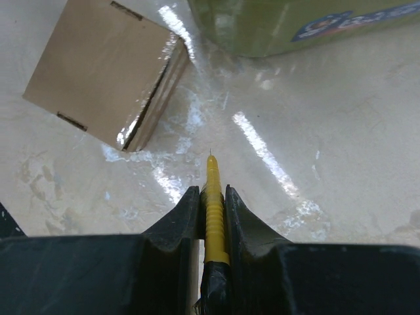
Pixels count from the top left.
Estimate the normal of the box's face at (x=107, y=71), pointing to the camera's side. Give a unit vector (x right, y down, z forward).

[-0.07, 0.06, -1.00]

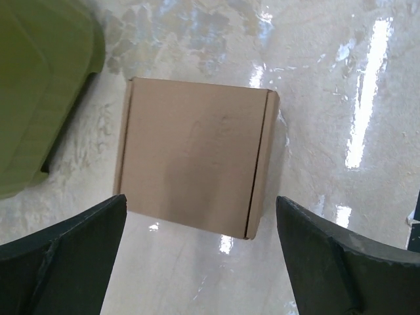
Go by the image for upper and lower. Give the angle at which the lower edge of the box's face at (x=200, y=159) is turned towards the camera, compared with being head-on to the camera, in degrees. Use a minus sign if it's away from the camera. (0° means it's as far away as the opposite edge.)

-2

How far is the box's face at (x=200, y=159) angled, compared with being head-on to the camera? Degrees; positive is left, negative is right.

19

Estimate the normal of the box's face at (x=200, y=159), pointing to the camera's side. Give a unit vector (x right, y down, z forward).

[-0.29, 0.02, -0.96]

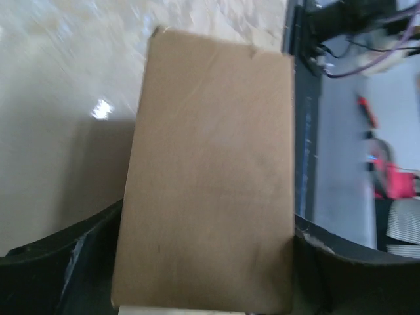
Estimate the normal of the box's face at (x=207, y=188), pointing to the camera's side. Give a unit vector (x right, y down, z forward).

[0.14, -0.24, -0.96]

